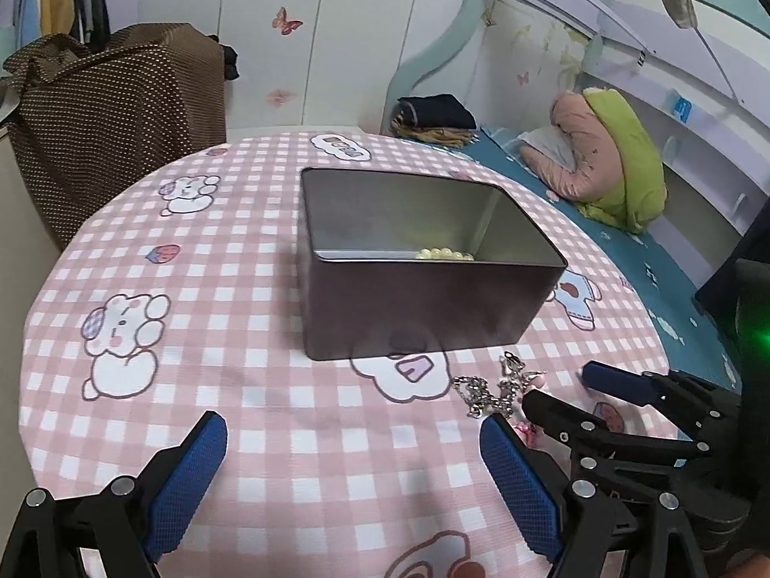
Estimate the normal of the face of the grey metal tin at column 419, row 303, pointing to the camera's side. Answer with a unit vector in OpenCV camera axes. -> [0.23, 0.69, -0.69]
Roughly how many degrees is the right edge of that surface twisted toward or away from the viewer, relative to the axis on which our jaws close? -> away by 9 deg
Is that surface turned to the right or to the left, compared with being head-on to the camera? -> right
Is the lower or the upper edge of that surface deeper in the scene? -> lower
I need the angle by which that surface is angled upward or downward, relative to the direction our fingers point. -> down by 34 deg
